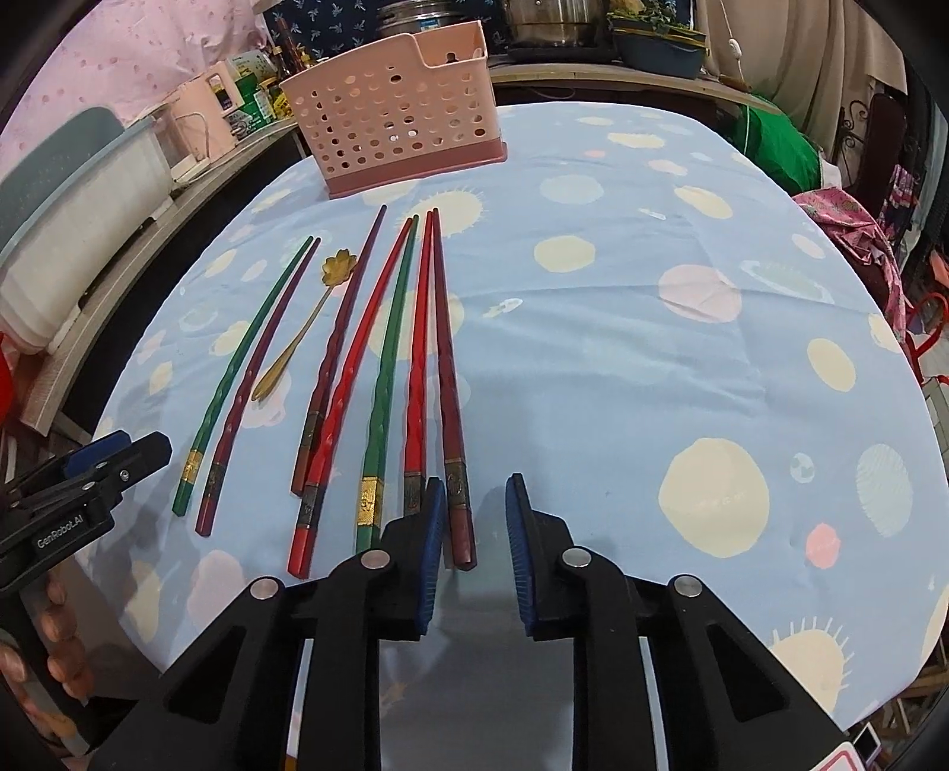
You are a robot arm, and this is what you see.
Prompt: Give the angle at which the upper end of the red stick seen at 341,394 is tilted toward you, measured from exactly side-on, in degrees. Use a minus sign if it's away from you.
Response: -37

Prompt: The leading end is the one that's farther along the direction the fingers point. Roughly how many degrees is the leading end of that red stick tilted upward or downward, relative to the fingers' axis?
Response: 43 degrees upward

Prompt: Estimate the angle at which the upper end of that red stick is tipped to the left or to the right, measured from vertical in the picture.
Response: 18 degrees to the right

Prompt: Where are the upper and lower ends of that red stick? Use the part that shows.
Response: 410,218 and 296,577

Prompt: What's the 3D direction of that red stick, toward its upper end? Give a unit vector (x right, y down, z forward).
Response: x=0.10, y=-0.83, z=0.55

